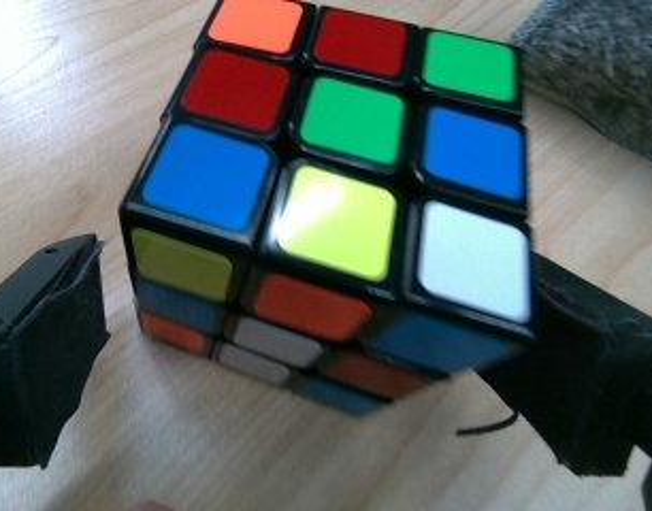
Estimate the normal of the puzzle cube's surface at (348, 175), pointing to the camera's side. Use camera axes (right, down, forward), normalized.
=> [0.24, -0.44, -0.86]
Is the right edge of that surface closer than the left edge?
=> No.
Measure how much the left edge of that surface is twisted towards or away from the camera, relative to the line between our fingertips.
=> Towards the camera by 4°.
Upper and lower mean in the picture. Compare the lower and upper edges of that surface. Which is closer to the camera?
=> The lower edge.
